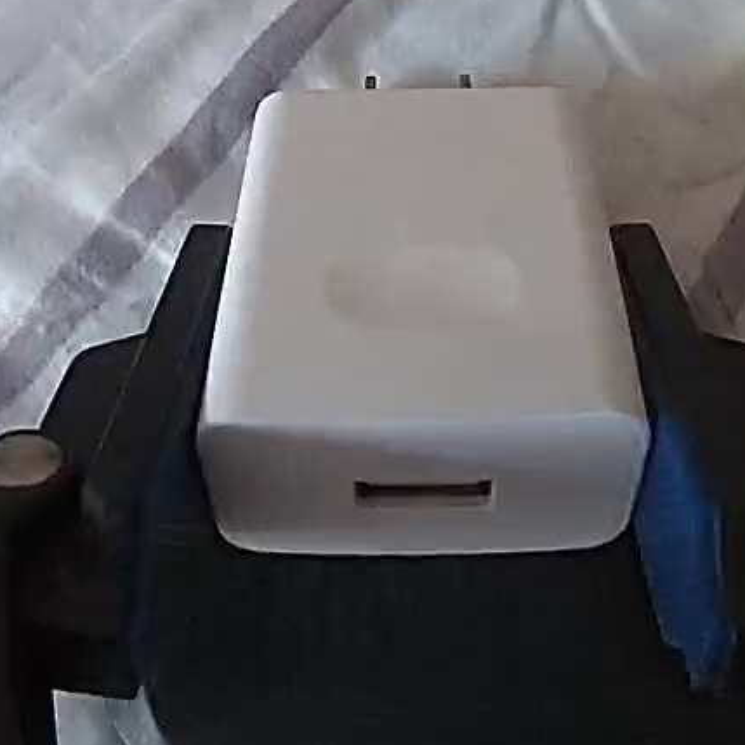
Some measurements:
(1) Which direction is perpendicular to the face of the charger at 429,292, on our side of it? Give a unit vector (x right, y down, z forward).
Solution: x=-0.04, y=-0.61, z=-0.79
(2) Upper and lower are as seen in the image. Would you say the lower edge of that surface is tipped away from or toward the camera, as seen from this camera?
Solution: Toward.
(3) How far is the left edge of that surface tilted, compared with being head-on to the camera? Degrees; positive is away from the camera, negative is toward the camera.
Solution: 1
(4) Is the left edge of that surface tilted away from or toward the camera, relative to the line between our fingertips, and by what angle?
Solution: 2 degrees away.
